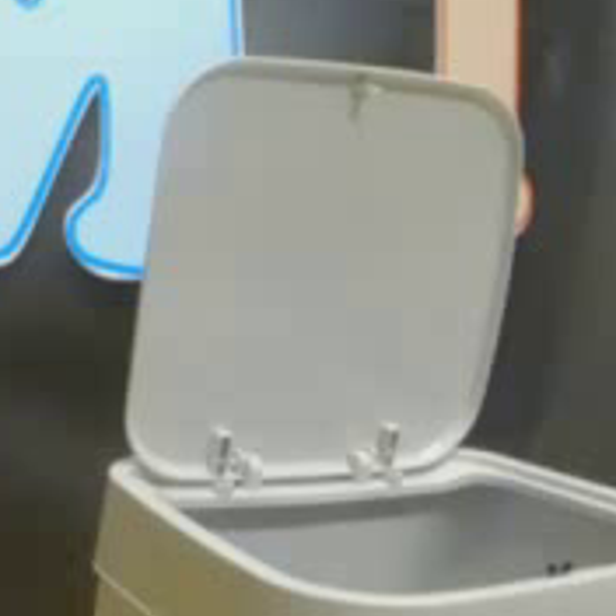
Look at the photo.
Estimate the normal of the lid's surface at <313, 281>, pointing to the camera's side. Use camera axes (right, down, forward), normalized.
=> x=0.55, y=0.11, z=-0.83
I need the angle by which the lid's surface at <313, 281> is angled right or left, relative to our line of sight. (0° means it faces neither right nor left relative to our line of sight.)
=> 34 degrees right
